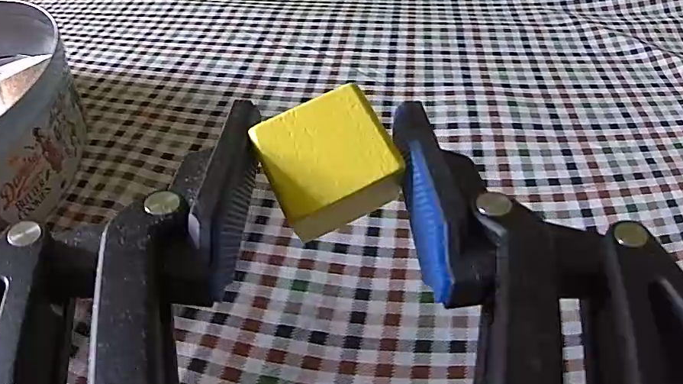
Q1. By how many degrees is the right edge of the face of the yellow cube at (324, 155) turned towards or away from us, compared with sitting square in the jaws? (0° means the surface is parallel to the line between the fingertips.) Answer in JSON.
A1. {"direction": "towards", "degrees": 6}

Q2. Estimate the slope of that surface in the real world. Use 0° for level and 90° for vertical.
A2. 33 degrees.

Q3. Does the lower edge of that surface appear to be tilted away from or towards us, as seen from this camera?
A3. Towards.

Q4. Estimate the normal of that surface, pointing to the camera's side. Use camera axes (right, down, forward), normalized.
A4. x=-0.06, y=-0.19, z=-0.98

